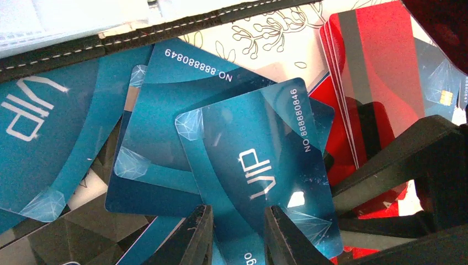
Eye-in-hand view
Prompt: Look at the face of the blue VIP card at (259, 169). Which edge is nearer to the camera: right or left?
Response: left

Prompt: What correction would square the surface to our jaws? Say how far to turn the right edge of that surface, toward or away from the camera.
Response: turn it 12 deg toward the camera

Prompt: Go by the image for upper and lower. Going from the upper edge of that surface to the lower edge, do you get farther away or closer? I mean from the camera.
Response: farther away

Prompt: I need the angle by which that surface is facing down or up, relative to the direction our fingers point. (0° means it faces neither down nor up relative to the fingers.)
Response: 18 deg up

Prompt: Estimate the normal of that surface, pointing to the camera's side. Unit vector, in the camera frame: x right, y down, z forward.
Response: (0.19, 0.12, -0.97)

